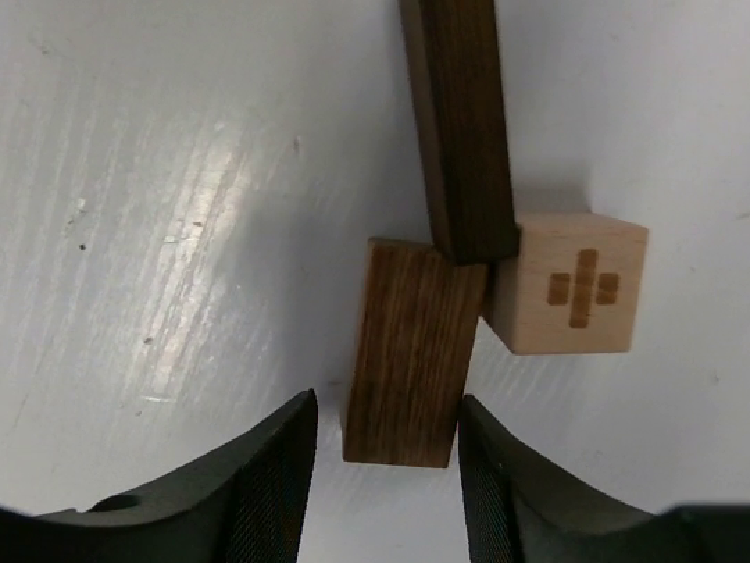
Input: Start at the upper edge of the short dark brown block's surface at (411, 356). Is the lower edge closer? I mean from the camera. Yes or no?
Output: no
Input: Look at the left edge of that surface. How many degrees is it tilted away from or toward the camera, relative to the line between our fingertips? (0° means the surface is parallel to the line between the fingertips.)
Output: 7° toward
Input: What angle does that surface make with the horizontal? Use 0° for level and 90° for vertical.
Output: 3°
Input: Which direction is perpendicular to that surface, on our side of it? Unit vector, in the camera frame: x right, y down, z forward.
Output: [0.06, 0.18, -0.98]
